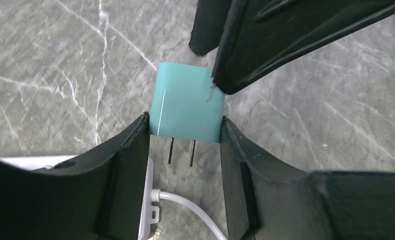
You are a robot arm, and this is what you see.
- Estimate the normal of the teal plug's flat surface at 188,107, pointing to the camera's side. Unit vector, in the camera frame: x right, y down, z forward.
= (0.10, -0.04, -0.99)
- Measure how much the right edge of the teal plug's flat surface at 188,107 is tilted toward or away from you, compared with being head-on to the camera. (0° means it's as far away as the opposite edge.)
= away by 4°
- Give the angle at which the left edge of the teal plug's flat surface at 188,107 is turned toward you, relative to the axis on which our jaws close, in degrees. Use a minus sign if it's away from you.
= 6
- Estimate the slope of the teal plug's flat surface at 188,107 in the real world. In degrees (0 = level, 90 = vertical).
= 21°
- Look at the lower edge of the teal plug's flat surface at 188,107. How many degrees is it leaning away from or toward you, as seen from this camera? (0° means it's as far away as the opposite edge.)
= toward by 5°
